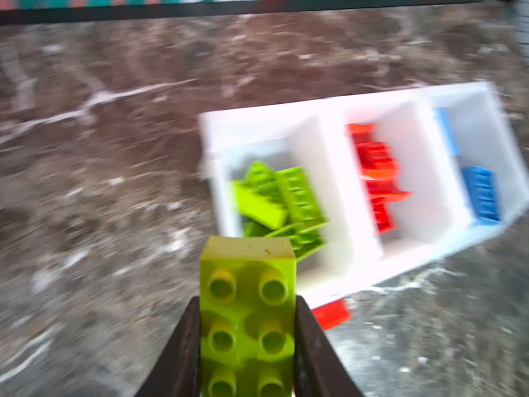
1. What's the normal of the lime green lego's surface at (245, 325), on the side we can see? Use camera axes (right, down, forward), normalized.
x=0.06, y=0.20, z=-0.98
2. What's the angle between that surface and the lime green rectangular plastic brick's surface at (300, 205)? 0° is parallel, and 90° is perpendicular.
35 degrees
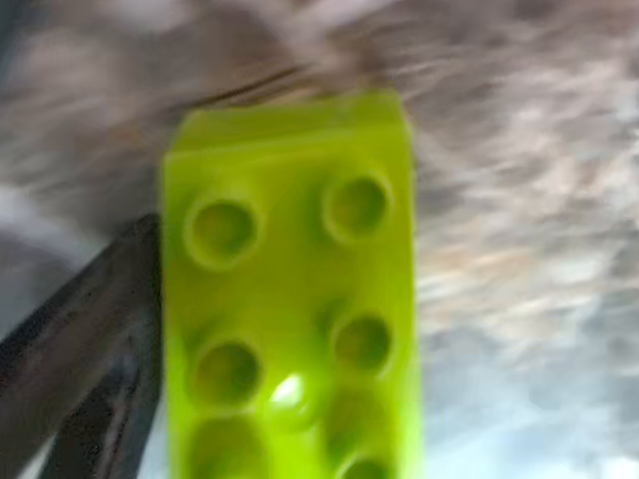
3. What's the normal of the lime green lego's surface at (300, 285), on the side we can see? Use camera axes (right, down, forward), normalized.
x=-0.10, y=0.40, z=-0.91
